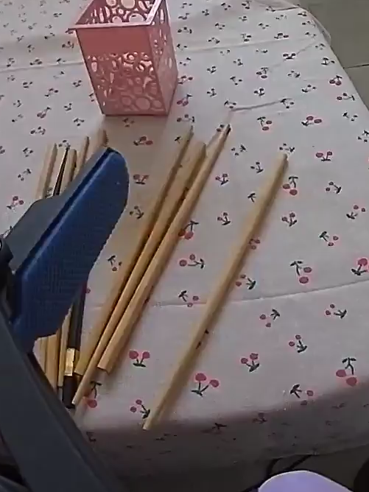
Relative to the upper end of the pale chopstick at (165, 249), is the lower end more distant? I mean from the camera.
Nope.
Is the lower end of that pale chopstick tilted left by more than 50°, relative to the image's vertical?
Nope.
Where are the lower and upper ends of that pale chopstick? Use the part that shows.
(104, 370) and (229, 125)
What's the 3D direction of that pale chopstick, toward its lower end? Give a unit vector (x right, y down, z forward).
x=-0.40, y=0.82, z=-0.42
